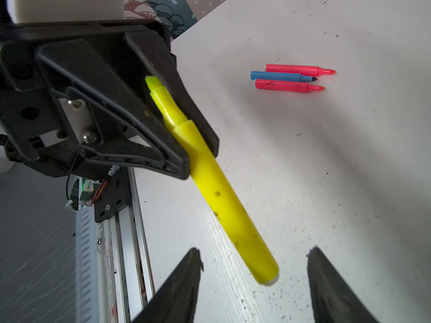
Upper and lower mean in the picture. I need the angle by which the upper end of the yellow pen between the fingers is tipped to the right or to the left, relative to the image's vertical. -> To the left by 30 degrees
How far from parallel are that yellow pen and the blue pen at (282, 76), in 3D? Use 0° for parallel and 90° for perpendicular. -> 50 degrees
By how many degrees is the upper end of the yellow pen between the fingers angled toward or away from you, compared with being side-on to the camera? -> 0 degrees
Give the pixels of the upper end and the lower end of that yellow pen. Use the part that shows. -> (150, 74) and (272, 284)
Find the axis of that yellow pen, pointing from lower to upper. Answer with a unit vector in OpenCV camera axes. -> x=-0.53, y=-0.85, z=0.05
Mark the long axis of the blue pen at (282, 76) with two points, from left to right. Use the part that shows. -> (250, 74) and (316, 79)
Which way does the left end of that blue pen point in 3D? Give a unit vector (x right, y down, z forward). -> x=-0.83, y=-0.22, z=0.52
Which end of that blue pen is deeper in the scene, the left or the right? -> The left end
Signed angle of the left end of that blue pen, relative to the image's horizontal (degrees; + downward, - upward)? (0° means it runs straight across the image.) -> -4
